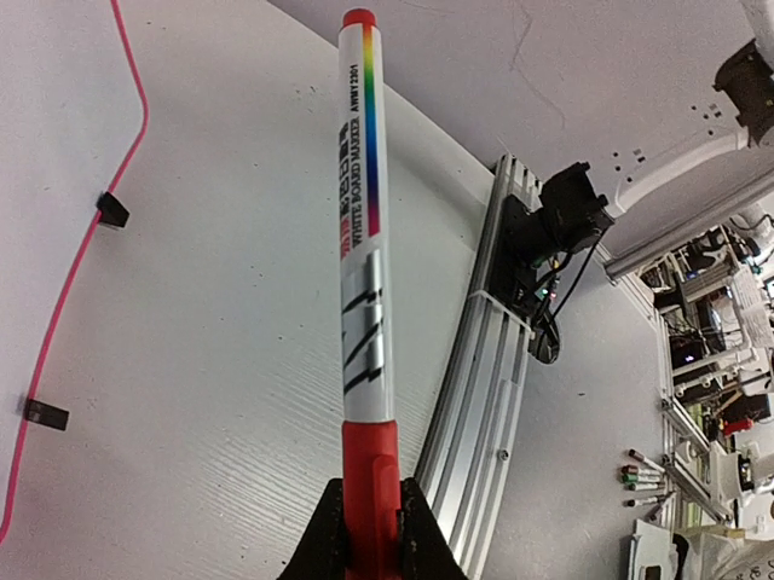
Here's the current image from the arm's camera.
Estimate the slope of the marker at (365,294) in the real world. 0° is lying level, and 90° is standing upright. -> 12 degrees
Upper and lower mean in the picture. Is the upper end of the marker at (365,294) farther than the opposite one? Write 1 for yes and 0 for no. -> 1
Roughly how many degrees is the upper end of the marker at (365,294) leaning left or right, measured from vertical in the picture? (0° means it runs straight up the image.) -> 2 degrees left
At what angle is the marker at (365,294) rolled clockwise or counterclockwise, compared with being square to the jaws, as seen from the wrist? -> 2 degrees counterclockwise
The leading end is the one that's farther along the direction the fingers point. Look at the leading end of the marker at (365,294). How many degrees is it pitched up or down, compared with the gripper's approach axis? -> 51 degrees up
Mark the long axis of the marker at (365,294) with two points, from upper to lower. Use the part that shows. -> (359,9) and (375,579)
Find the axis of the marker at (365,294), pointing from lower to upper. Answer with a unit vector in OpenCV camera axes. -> [-0.04, -0.98, 0.22]
